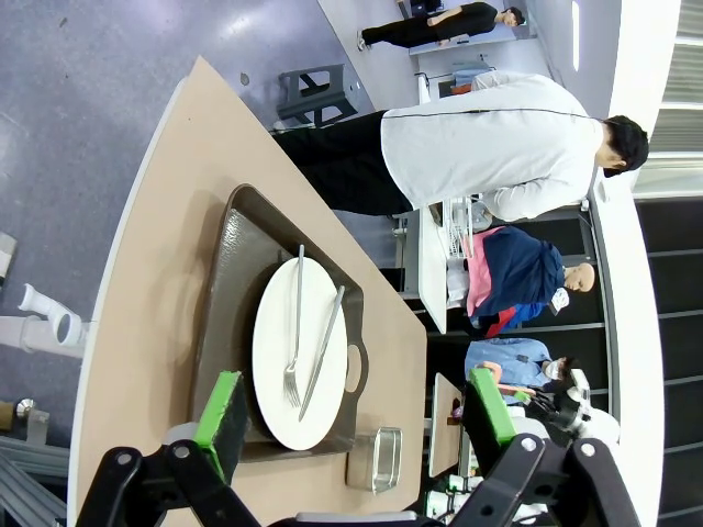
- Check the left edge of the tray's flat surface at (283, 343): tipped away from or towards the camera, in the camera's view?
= towards the camera
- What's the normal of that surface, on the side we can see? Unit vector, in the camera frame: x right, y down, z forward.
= (0.90, -0.11, -0.43)
